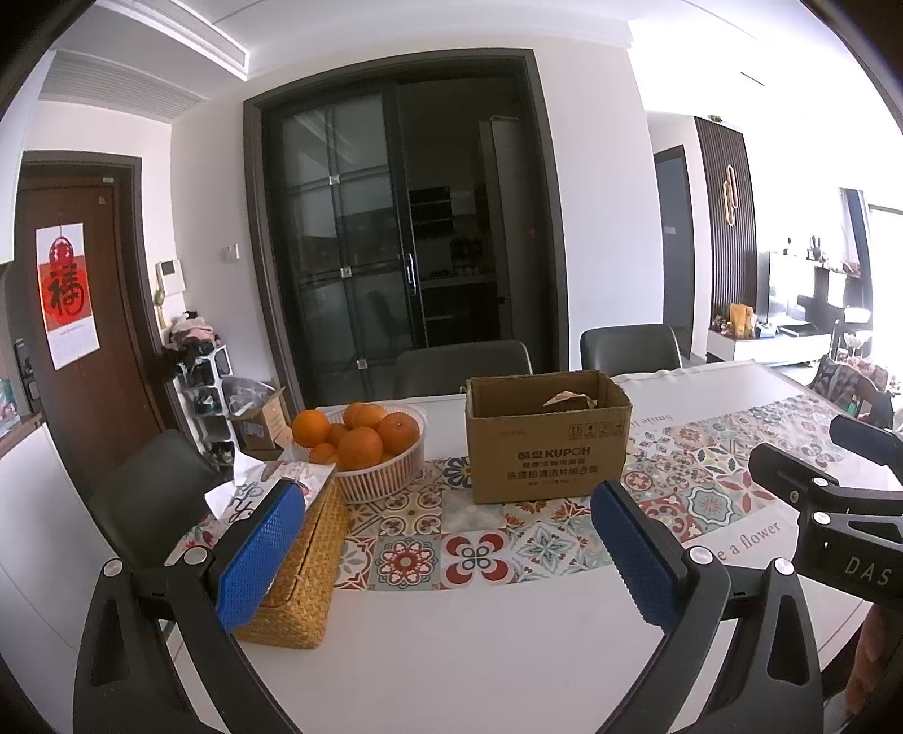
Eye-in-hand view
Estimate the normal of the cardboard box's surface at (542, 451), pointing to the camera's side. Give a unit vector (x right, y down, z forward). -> x=-0.09, y=0.34, z=-0.94
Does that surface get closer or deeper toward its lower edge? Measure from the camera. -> Deeper.
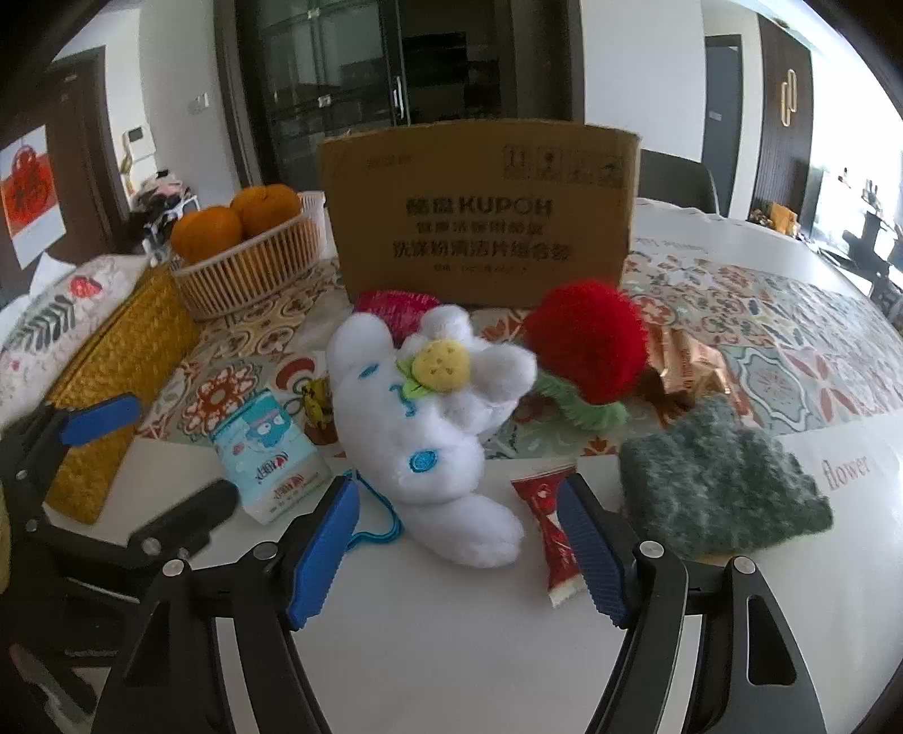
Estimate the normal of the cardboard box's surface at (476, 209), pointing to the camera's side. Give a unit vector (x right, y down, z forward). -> x=-0.15, y=0.67, z=-0.72
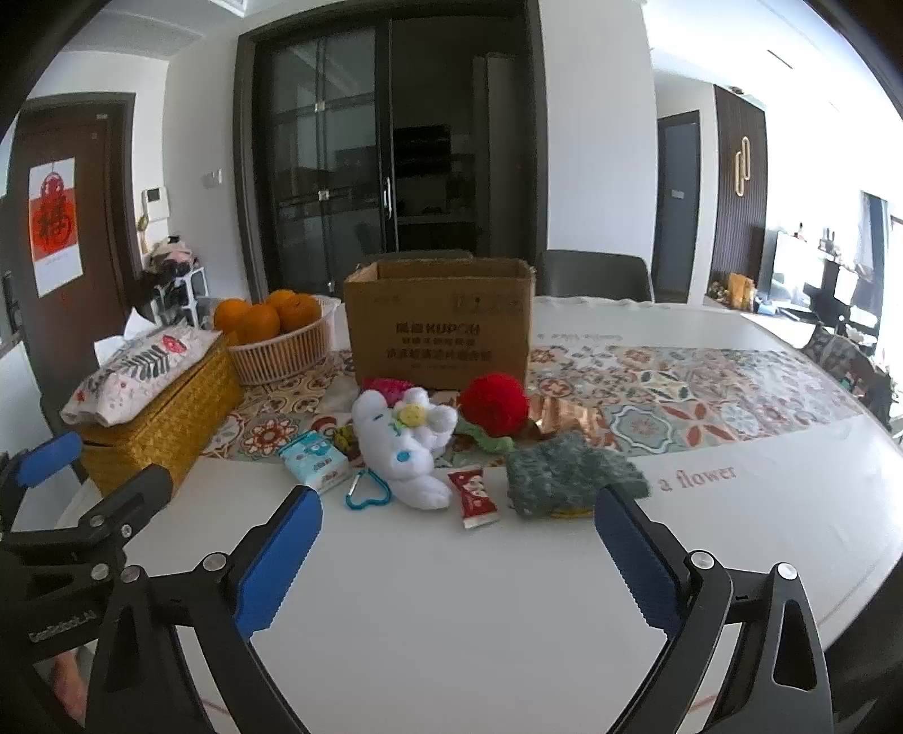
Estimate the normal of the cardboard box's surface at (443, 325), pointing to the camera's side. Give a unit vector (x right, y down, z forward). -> x=-0.11, y=0.46, z=-0.88
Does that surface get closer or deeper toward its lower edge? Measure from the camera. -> Deeper.
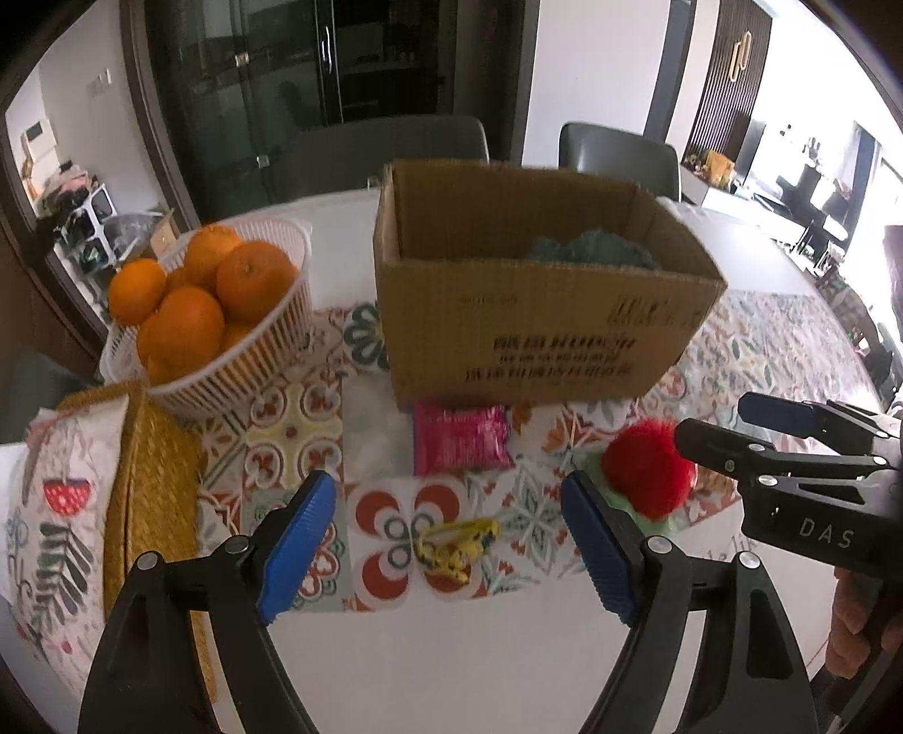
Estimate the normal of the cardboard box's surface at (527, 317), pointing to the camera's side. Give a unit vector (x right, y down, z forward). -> x=0.07, y=0.81, z=-0.58
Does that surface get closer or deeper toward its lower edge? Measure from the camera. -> Deeper.
